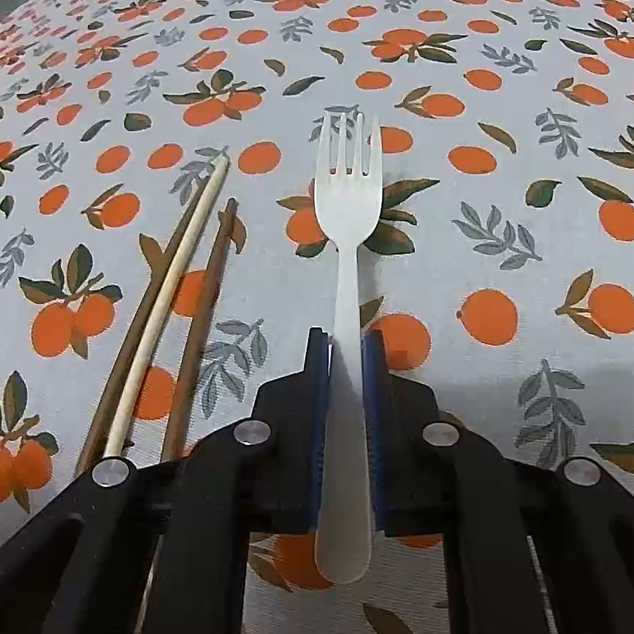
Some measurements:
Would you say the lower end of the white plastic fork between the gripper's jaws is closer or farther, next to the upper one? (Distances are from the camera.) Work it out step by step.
Ends: lower (343, 583); upper (350, 112)
Axis, upper to lower (right, down, forward): [-0.05, 0.89, -0.45]
Result: closer
